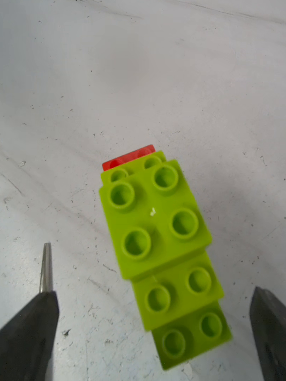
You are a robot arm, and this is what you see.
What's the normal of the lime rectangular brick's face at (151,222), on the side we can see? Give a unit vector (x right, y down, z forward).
[-0.13, -0.35, -0.93]
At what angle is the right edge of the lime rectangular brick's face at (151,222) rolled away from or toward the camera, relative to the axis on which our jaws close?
Toward by 5°
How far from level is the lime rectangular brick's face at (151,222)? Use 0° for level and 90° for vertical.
1°
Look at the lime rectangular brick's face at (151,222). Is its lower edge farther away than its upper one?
No
